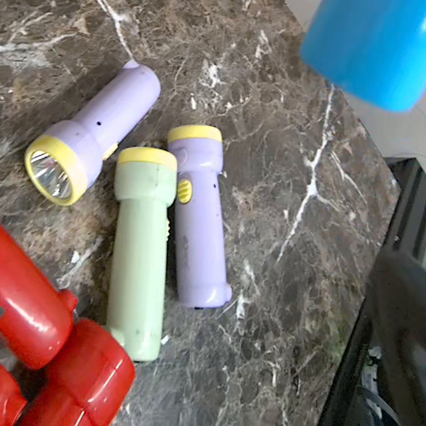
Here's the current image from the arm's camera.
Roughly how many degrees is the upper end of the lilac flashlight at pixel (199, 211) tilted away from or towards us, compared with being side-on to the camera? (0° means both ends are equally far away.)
4 degrees away from us
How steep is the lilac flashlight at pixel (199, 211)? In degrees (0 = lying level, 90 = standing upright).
6 degrees
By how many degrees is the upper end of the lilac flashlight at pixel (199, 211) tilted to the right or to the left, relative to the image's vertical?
1 degree to the left
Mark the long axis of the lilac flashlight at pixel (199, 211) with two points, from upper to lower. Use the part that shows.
(198, 125) and (200, 308)
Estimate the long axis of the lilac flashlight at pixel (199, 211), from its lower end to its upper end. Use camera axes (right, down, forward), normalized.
(0.00, -1.00, 0.07)
